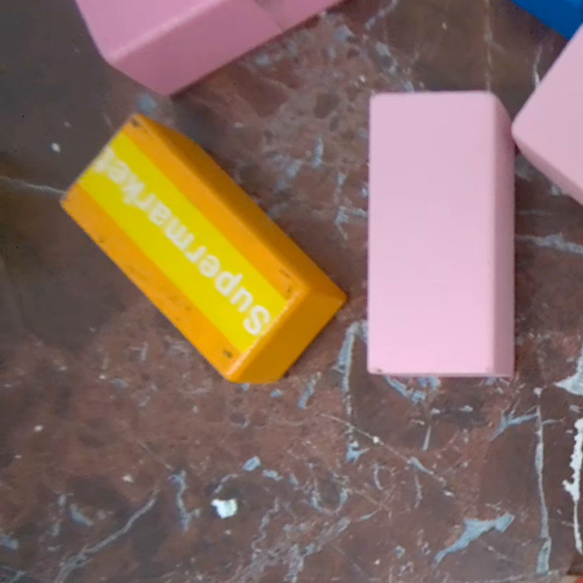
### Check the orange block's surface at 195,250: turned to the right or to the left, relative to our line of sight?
Left

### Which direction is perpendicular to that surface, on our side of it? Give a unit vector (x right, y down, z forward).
(-0.63, -0.17, -0.76)

